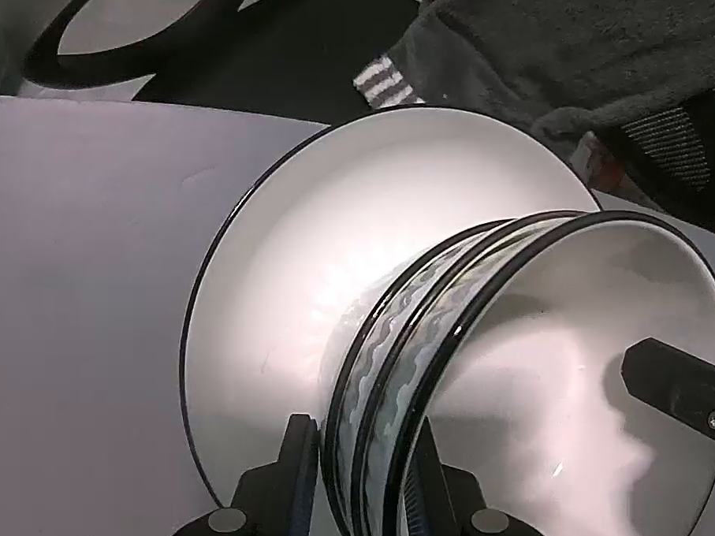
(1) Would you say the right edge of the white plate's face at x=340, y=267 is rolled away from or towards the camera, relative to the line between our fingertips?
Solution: away
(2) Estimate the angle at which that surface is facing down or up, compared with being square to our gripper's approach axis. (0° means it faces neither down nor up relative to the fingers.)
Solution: 1 degree up
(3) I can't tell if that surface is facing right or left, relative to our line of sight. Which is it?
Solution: right
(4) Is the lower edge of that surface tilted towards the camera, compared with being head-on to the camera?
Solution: no
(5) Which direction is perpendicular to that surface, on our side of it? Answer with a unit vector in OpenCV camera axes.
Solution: (0.22, 0.16, -0.96)
